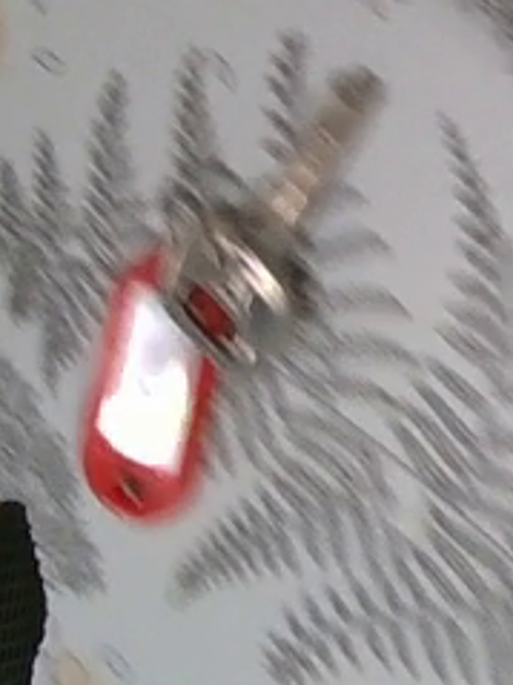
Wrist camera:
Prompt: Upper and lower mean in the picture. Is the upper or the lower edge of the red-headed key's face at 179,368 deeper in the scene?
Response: Lower.

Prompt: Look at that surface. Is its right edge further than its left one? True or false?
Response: False.

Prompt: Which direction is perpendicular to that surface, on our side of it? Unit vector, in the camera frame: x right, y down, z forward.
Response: (-0.49, 0.31, -0.81)

